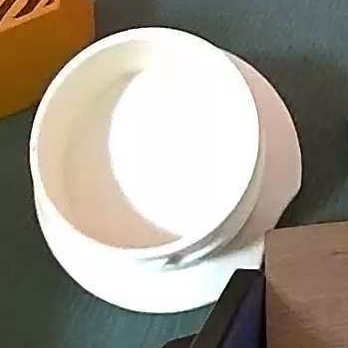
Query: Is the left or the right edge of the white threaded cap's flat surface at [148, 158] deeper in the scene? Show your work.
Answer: Normal (right, down, forward): [-0.22, -0.25, -0.94]
Result: left
